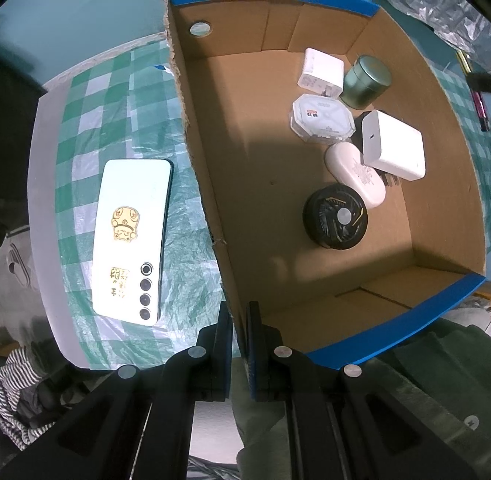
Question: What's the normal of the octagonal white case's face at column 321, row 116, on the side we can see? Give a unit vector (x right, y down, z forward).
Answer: [0.06, 0.02, -1.00]

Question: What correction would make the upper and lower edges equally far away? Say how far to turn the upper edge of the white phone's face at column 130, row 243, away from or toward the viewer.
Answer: turn it 2 degrees away from the viewer

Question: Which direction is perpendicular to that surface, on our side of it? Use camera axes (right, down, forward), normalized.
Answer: [0.07, 0.01, -1.00]

